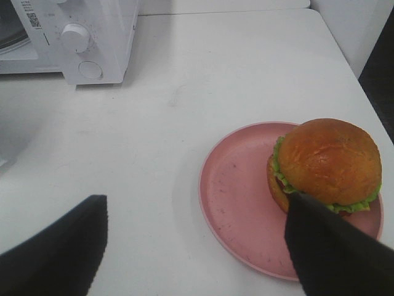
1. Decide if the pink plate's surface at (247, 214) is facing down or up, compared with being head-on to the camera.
up
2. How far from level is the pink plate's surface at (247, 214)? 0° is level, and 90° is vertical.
2°
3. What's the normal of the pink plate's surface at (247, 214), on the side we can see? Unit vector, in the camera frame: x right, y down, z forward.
[-0.01, -0.61, -0.79]
